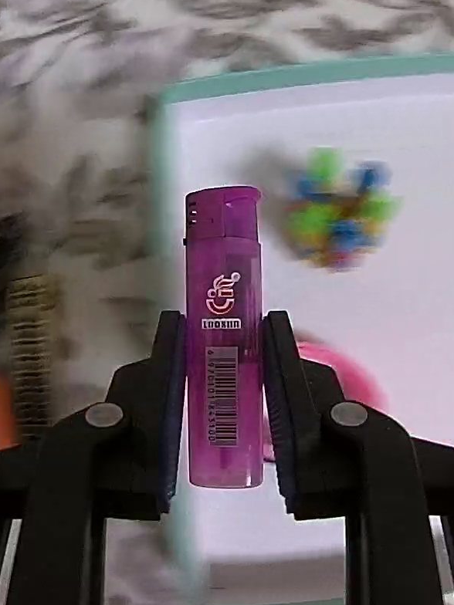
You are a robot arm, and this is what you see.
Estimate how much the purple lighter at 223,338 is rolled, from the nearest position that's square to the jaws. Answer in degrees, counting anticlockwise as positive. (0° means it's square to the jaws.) 2
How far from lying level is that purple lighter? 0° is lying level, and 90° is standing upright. 7 degrees
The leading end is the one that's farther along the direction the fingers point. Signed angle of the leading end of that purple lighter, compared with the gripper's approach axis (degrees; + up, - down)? 60
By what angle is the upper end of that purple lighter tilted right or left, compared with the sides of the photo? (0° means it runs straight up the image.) left by 2 degrees
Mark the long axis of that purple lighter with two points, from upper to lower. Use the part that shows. 217,187 and 228,488
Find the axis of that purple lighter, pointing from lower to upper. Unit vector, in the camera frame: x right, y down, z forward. [-0.04, -1.00, 0.06]
